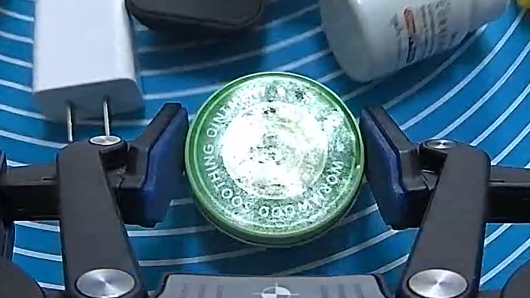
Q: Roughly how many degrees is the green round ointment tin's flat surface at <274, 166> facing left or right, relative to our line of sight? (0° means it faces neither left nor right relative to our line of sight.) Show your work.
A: Normal (right, down, forward): (-0.04, -0.34, -0.94)
Result: 2 deg left
